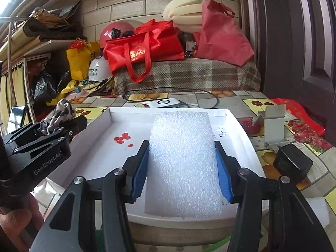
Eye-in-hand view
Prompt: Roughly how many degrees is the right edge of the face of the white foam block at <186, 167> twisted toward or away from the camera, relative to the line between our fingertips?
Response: toward by 2 degrees

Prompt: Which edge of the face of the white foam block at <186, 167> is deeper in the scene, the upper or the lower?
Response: upper

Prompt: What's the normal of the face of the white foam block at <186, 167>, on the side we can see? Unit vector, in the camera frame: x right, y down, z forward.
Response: [-0.11, -0.56, -0.82]

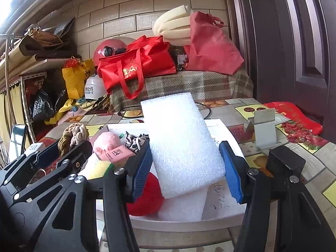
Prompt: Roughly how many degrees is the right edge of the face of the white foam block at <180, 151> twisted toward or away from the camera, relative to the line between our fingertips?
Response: toward by 2 degrees

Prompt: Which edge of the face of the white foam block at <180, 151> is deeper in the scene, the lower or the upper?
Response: upper

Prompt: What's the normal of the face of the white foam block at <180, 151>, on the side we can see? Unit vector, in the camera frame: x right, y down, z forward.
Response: [-0.14, -0.44, -0.89]

